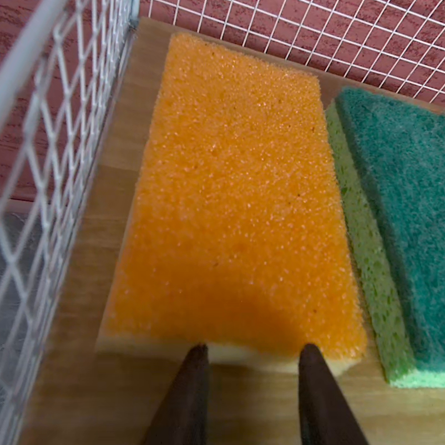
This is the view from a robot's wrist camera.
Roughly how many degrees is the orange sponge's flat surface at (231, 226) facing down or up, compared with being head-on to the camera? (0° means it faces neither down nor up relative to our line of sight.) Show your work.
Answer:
Normal (right, down, forward): x=0.24, y=-0.49, z=-0.84
Result: 30° up
